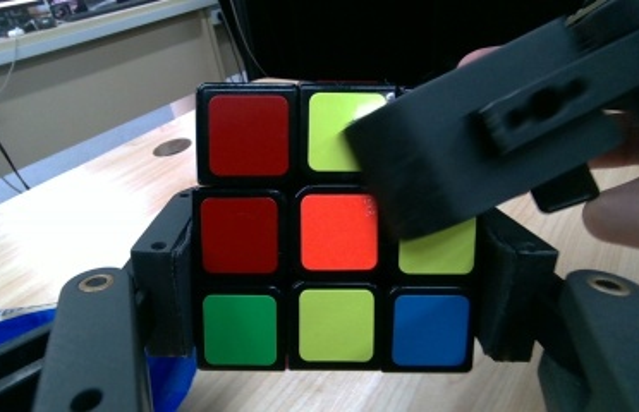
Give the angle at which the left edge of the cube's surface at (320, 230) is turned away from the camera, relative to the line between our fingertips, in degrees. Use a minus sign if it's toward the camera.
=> 3
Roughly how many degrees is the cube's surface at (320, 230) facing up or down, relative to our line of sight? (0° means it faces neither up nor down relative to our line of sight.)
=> 13 degrees down
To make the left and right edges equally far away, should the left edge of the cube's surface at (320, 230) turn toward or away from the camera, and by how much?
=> turn it 2 degrees away from the camera
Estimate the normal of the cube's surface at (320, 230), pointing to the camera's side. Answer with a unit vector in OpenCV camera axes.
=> x=0.03, y=0.15, z=-0.99
